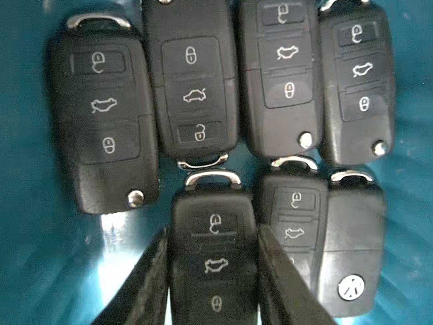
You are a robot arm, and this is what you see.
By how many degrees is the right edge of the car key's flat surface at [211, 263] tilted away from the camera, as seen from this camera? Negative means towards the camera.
1
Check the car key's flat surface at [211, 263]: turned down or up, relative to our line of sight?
down
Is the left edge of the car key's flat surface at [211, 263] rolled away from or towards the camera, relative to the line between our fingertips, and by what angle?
2 degrees towards the camera
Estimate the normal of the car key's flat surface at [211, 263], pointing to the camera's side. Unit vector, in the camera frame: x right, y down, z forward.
x=0.04, y=0.09, z=-0.99
